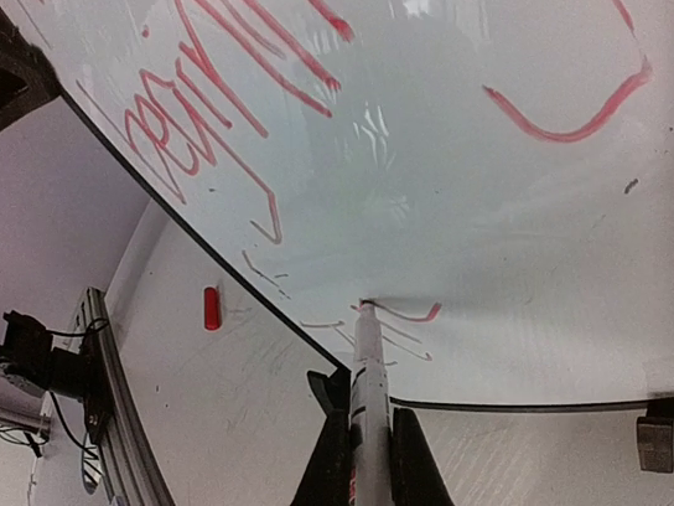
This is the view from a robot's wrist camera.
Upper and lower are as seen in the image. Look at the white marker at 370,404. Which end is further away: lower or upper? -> The upper end.
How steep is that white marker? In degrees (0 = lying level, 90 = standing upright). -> 30°.
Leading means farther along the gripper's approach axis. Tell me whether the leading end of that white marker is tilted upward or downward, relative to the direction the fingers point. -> Downward.
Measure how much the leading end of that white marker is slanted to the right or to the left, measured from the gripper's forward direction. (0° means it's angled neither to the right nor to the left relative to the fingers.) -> 2° to the left.
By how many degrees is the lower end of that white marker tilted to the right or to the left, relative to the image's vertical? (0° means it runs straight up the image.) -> 2° to the right.
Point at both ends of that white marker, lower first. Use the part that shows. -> 373,505 and 366,303
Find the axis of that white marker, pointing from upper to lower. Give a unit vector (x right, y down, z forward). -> x=-0.05, y=0.35, z=-0.94
